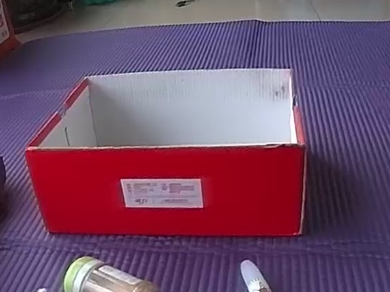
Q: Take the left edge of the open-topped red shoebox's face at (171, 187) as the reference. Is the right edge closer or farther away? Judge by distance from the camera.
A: Closer
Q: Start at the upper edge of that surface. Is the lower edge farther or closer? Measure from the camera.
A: Farther
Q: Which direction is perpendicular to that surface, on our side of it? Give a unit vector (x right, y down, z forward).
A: x=-0.12, y=0.52, z=-0.84
